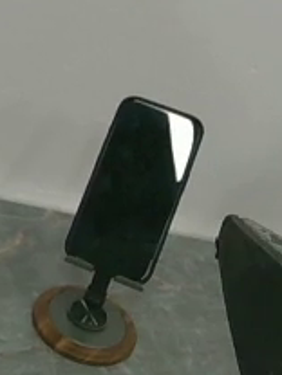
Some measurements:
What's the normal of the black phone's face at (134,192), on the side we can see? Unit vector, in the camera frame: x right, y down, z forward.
[0.08, -0.15, -0.99]
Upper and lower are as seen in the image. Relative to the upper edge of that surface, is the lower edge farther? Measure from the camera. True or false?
false
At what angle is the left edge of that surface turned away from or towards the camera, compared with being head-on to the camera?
towards the camera by 4°
